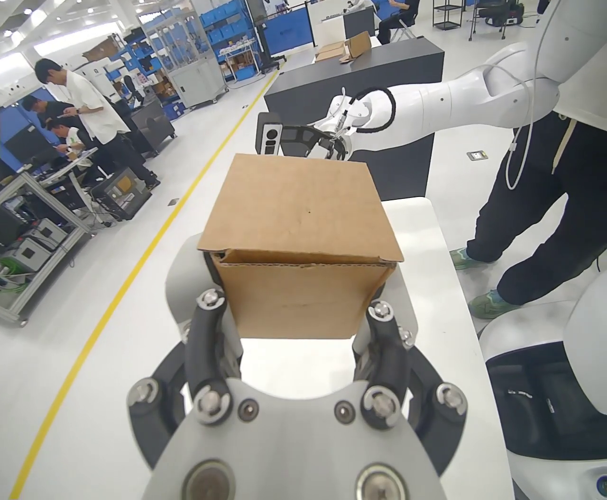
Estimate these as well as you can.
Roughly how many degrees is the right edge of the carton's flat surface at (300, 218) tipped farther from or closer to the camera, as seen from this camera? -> farther by 6 degrees
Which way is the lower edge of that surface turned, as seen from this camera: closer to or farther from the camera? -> closer
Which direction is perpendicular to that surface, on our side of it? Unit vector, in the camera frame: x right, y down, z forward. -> [0.08, -0.66, -0.75]
